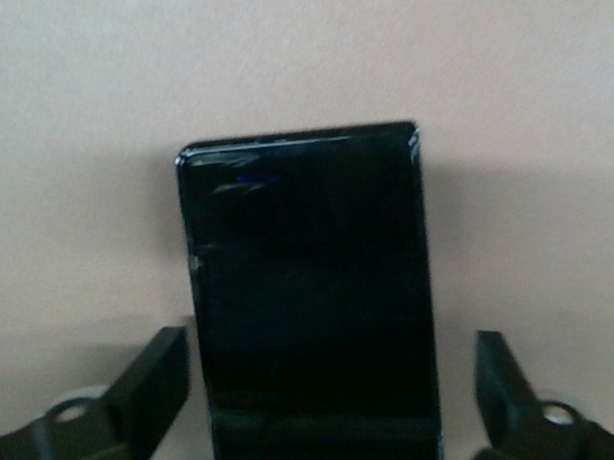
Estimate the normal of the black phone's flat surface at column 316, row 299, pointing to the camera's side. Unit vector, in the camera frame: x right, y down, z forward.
[-0.07, 0.23, -0.97]
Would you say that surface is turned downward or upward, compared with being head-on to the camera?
Down.
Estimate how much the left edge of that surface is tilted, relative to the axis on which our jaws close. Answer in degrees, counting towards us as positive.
3
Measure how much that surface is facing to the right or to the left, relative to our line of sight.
Left by 3 degrees.
